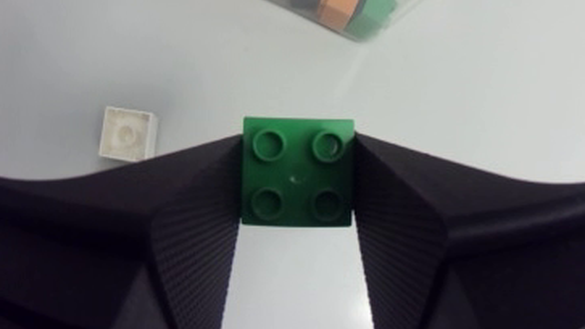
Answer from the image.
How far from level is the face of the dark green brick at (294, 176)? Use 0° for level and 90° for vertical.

17°

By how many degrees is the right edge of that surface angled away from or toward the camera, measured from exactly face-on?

1° toward the camera

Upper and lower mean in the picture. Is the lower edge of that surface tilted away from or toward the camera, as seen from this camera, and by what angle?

11° away from the camera

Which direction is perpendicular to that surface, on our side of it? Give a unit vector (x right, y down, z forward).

x=-0.02, y=0.16, z=-0.99

